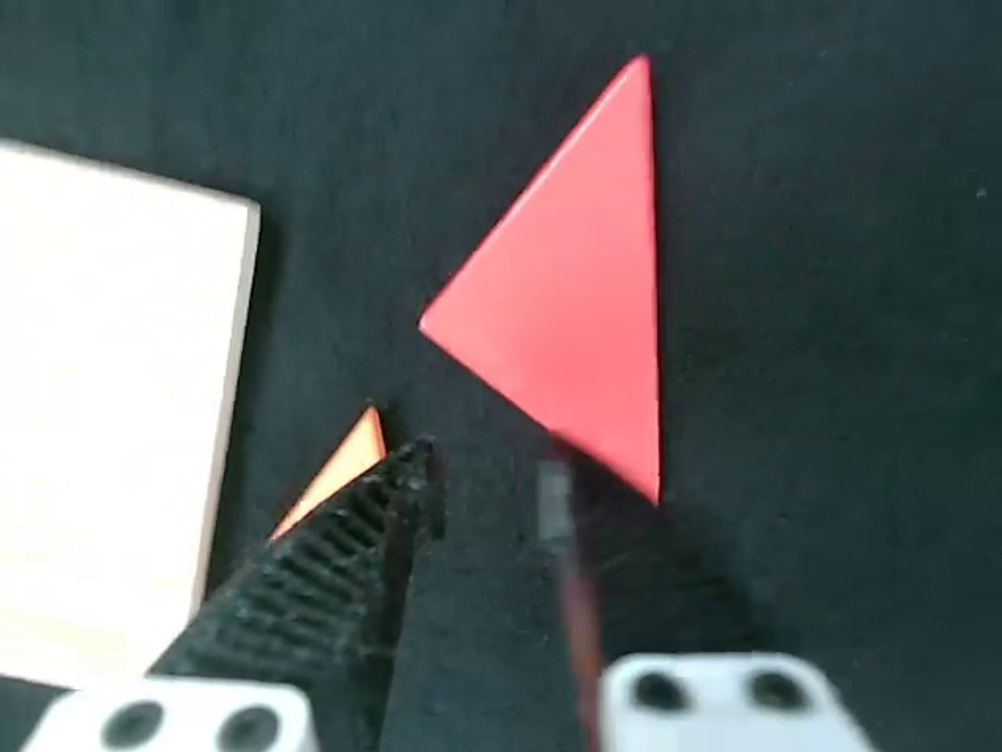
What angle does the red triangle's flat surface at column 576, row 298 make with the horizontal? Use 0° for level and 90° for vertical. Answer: 1 deg.
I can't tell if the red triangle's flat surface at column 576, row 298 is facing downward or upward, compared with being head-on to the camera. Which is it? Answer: Down.
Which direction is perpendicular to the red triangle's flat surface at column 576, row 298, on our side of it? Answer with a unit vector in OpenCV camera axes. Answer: [0.02, 0.29, -0.96]
